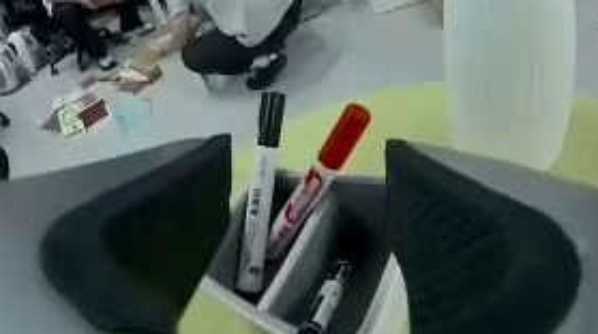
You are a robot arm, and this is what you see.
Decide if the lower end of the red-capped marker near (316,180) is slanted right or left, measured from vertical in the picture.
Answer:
Left
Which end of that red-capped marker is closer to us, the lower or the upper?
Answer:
Upper
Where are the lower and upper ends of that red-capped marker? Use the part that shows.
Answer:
(264,257) and (362,106)
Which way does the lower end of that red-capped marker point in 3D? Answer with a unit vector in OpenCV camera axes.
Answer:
[-0.43, 0.70, 0.57]
